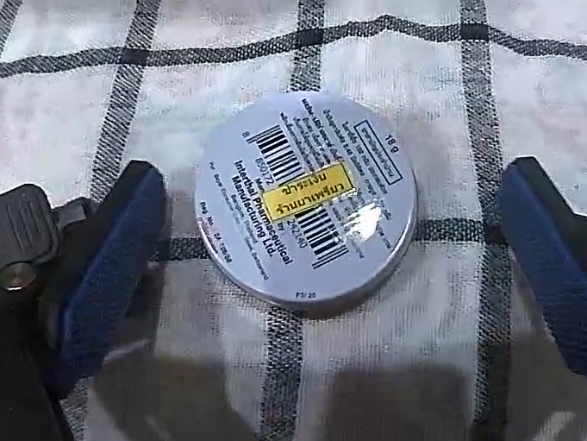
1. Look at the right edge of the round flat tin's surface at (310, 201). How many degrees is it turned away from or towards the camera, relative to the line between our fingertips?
1° towards
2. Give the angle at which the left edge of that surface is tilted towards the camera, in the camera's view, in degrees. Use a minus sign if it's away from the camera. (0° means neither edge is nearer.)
-3
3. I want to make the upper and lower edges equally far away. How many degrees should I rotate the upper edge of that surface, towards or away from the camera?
Turn it 13° towards the camera
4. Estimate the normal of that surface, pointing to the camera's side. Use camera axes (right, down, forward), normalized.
x=-0.07, y=-0.19, z=-0.98
